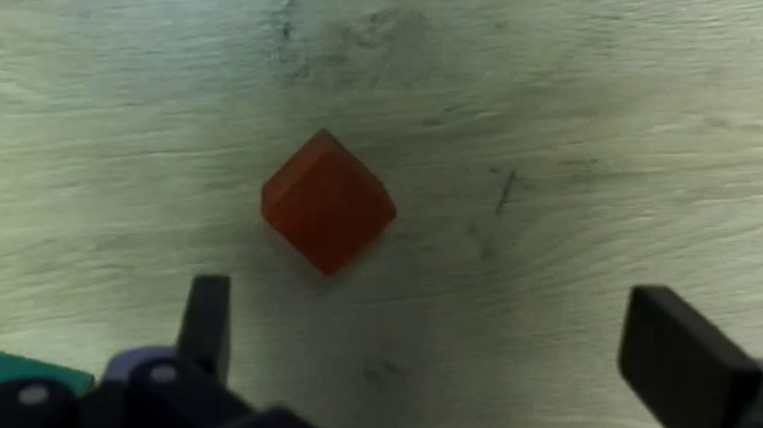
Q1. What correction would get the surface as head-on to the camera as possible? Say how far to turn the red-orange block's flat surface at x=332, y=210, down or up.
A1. Turn it 19 deg up

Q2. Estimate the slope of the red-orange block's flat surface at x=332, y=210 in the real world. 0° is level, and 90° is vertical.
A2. 1 deg

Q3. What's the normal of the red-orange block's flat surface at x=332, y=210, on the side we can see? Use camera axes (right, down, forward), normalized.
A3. [0.15, 0.33, -0.93]

